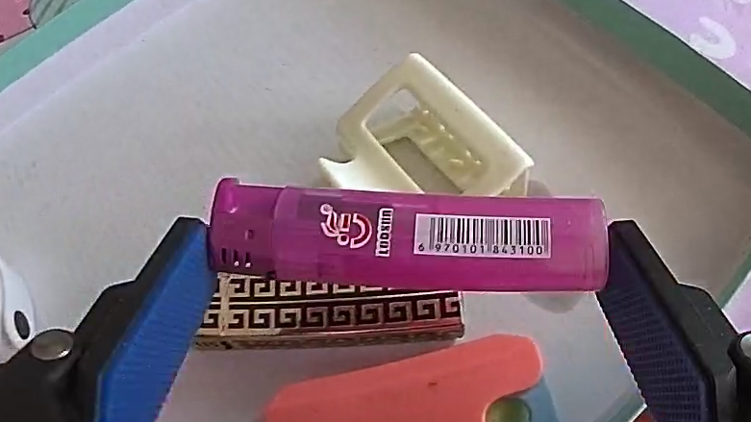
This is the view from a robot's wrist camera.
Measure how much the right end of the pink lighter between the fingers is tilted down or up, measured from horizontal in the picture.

3° down

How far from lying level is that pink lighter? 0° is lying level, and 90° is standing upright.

3°

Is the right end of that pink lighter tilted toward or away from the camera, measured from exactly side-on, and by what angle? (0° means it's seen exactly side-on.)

4° toward the camera

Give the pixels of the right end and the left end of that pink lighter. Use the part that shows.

(608, 243) and (209, 224)

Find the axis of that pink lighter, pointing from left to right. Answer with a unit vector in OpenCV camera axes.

(0.99, 0.05, -0.11)

